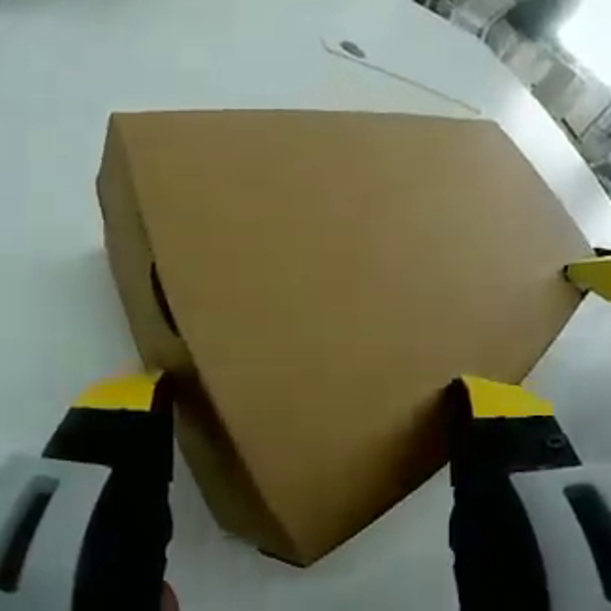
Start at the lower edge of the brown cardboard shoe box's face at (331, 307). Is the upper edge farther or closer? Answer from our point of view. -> farther
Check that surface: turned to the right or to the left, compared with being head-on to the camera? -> right
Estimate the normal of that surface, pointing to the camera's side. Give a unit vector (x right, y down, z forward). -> x=0.40, y=-0.40, z=-0.82
